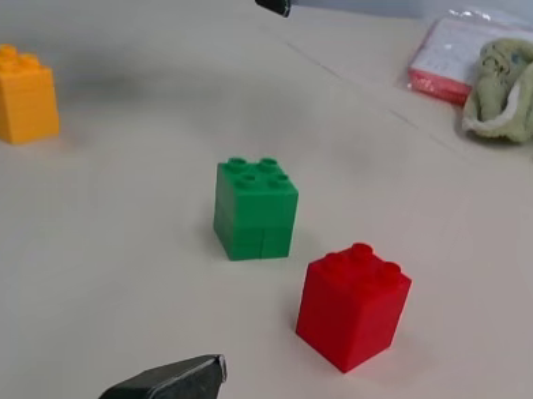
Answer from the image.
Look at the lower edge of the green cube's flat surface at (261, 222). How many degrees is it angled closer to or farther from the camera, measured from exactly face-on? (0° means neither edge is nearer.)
Farther by 31°
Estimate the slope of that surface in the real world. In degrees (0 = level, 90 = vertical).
89°
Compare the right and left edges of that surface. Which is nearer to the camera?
Left
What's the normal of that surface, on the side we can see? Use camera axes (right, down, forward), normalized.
x=0.29, y=0.46, z=-0.84
